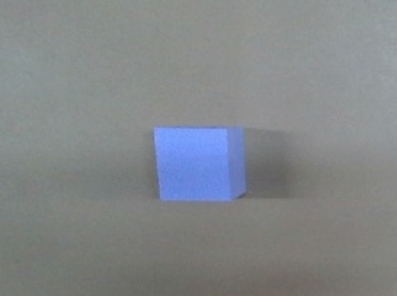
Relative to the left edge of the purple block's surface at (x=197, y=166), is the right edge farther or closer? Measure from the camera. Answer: Closer.
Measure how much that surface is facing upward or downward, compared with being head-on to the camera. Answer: 6 deg down.
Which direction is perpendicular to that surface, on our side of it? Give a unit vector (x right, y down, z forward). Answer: x=-0.32, y=0.07, z=-0.95
